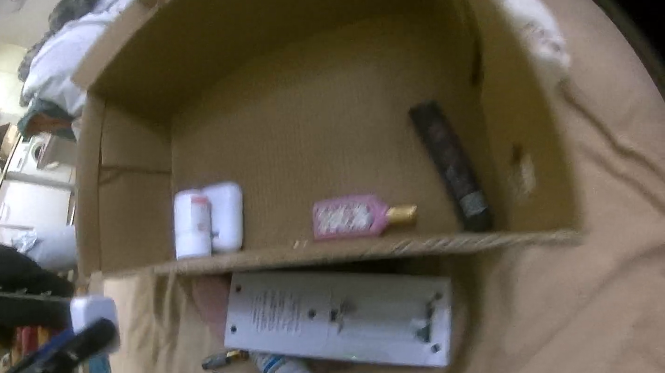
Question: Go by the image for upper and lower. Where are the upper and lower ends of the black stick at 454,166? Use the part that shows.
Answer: 419,103 and 481,233

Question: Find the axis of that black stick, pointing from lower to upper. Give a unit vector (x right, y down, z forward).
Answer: (-0.32, -0.88, 0.35)

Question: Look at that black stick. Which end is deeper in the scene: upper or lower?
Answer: upper

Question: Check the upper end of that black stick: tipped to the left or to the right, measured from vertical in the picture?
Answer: left

